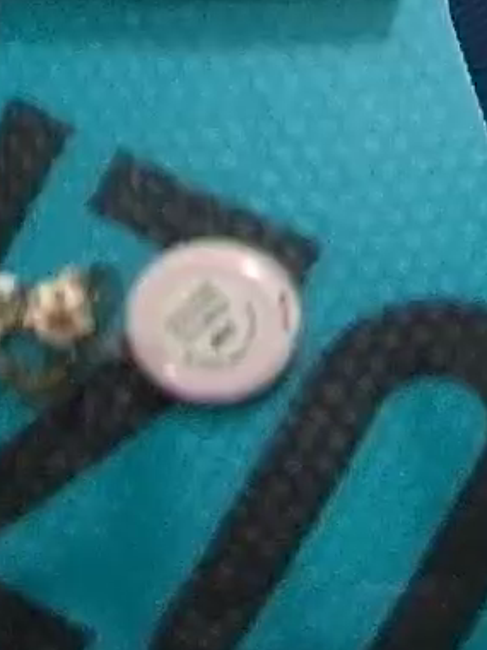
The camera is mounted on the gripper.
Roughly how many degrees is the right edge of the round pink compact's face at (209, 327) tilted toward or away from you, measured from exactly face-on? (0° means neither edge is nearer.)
10° toward me
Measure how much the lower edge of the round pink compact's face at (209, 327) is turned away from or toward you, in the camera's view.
2° away from me
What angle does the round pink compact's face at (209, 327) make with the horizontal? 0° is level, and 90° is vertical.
2°
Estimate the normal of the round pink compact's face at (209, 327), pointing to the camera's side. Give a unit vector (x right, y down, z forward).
(-0.14, 0.04, -0.99)
